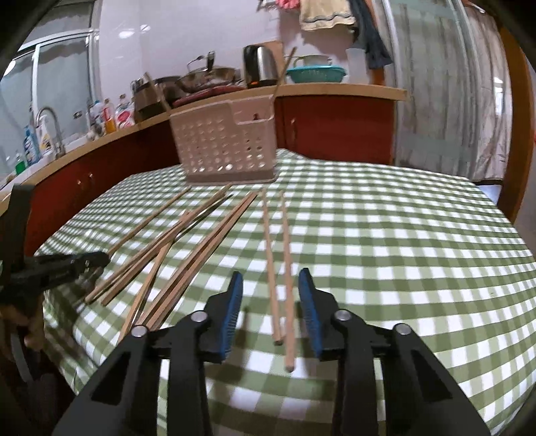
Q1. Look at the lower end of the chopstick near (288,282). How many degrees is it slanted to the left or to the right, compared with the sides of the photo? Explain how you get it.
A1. Ends: lower (291,371); upper (283,191)
Result: 2° to the right

